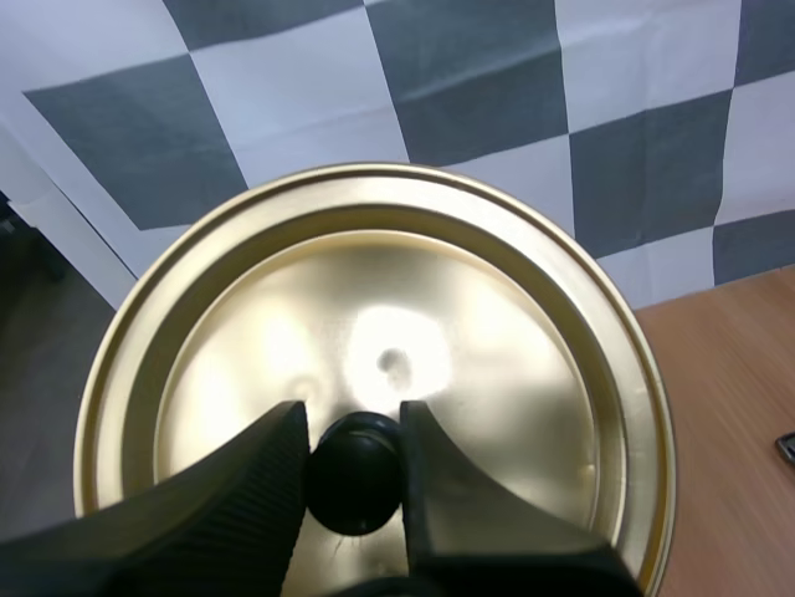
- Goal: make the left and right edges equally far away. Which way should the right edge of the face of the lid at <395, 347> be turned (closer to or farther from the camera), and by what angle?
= Turn it 6° farther from the camera
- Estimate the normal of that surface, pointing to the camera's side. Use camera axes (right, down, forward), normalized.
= x=-0.10, y=-0.09, z=-0.99
